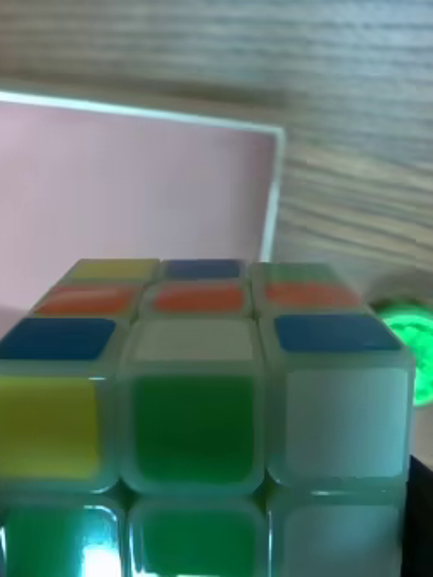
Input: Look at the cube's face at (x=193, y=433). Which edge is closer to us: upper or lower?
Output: upper
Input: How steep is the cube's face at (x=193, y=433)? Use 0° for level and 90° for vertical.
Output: 10°
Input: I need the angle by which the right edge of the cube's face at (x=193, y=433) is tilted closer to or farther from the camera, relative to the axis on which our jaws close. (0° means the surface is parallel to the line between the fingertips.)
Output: 1° closer
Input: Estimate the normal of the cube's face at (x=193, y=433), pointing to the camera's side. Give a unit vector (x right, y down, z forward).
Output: x=0.02, y=0.26, z=-0.96
